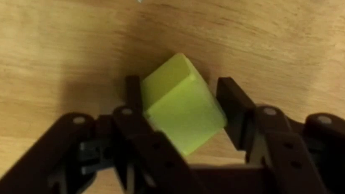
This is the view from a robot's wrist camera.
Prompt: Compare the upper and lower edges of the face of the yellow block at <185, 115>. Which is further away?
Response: lower

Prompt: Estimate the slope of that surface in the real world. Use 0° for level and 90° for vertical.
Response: 7 deg

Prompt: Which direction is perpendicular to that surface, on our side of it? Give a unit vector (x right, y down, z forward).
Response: x=0.22, y=0.27, z=-0.94

